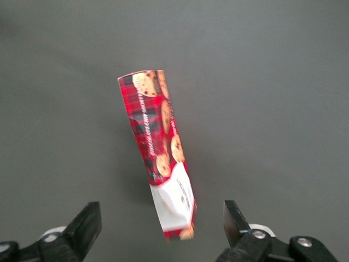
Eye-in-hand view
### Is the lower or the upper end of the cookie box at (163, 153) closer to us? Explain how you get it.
Ends: upper (142, 70); lower (184, 240)
Axis, lower to upper (right, down, forward): x=-0.23, y=-0.96, z=-0.14
Result: The upper end

